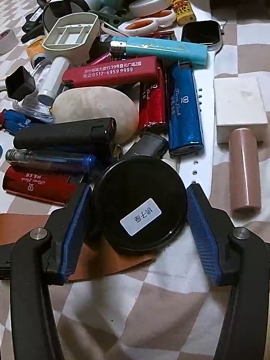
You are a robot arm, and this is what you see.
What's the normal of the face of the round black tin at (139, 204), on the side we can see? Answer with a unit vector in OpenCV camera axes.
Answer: (0.04, -0.06, -1.00)
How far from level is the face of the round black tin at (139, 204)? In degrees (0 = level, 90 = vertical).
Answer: 28 degrees
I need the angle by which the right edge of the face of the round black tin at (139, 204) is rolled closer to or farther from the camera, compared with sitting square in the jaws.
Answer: 3 degrees farther
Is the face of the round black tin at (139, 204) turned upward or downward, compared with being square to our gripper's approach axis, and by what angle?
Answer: 31 degrees up
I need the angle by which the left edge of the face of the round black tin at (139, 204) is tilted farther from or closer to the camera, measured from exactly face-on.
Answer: 3 degrees closer
